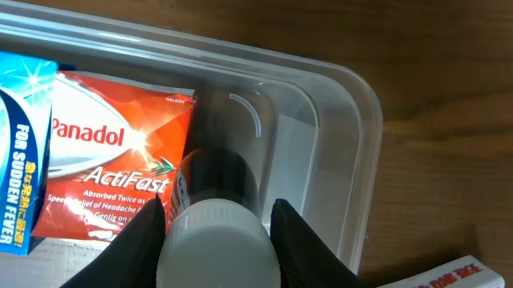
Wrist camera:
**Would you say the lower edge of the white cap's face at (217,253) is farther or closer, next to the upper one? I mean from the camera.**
Farther.

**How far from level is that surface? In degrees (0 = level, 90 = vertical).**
6°.

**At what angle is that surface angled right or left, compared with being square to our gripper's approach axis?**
6° right.

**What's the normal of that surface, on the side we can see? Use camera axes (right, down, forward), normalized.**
(0.20, 0.07, -0.98)

